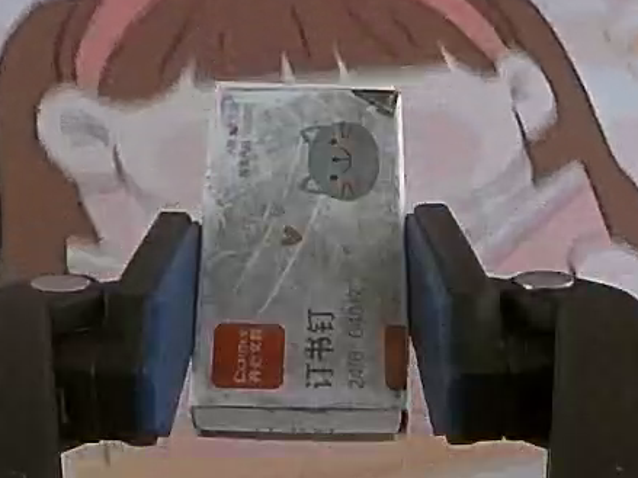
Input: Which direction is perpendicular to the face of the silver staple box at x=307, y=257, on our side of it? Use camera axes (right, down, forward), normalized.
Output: [-0.03, -0.51, -0.86]
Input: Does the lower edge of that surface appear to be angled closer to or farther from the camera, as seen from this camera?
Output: Closer.
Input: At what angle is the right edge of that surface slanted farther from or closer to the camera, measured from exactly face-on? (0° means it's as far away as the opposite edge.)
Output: 2° closer.
